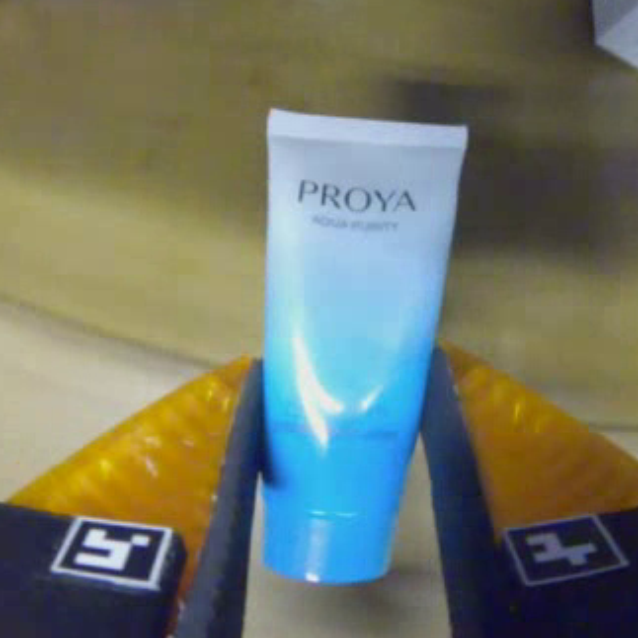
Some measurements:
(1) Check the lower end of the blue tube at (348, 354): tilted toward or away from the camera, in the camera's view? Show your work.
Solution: Ends: lower (324, 582); upper (369, 117)
Axis, upper to lower (right, down, forward): [-0.07, 0.95, 0.30]
Result: Away from the camera.
